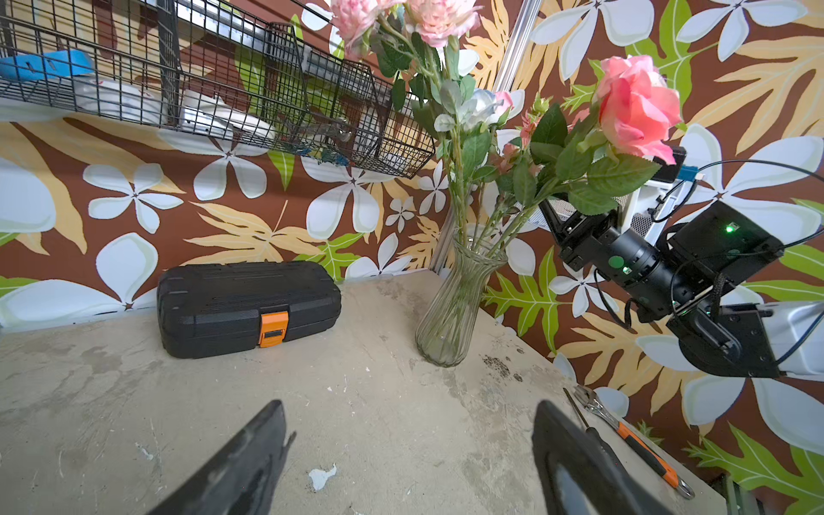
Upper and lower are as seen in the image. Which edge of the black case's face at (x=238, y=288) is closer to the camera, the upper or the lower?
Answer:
the lower edge
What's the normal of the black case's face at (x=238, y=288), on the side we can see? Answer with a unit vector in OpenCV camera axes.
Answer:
(0.30, -0.88, -0.37)
